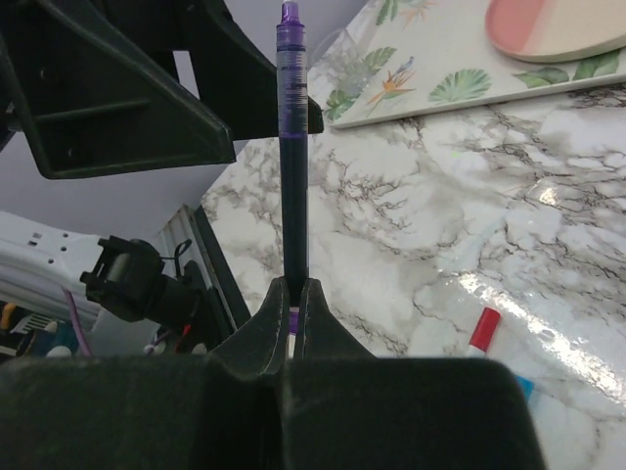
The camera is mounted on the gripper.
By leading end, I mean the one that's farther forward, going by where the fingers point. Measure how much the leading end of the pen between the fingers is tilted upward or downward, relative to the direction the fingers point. 59 degrees up
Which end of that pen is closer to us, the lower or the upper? upper
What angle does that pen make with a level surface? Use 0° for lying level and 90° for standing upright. 40 degrees
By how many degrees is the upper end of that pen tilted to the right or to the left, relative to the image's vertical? 1 degree left
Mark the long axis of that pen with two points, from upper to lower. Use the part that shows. 291,0 and 296,306
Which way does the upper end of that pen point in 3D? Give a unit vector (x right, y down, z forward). (0.00, -0.95, -0.32)
